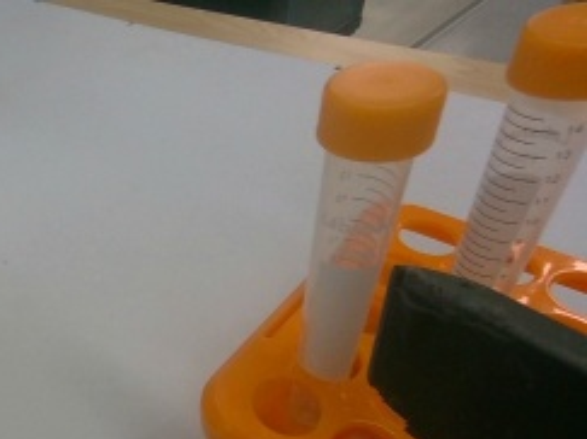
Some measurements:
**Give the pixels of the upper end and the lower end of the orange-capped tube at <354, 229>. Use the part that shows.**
<396, 63> and <317, 378>

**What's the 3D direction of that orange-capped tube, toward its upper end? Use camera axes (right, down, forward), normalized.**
(0.08, -0.78, -0.63)

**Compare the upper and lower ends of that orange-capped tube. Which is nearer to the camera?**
Upper.

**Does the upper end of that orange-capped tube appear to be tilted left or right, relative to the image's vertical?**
Right.

